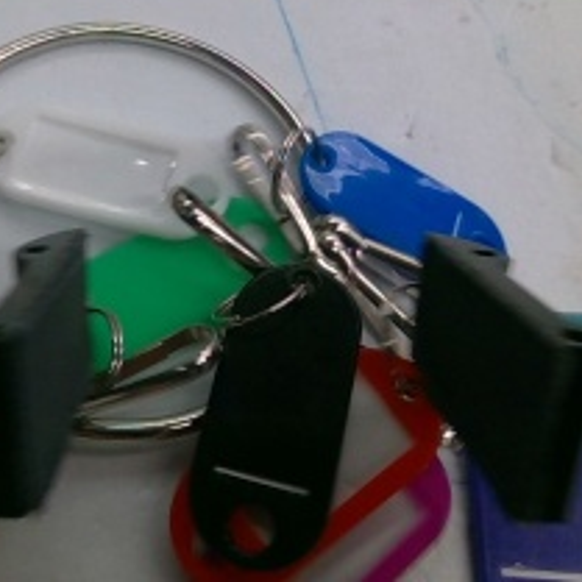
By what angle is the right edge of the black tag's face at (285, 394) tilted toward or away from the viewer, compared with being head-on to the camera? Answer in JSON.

{"direction": "away", "degrees": 4}

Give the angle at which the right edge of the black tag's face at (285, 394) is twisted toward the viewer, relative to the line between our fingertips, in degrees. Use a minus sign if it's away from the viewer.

4

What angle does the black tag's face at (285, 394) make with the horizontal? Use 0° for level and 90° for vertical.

14 degrees

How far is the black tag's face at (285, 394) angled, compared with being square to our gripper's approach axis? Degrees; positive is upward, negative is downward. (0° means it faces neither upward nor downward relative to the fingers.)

31

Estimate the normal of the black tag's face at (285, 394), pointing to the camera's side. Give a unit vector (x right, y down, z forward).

x=0.08, y=-0.17, z=-0.98

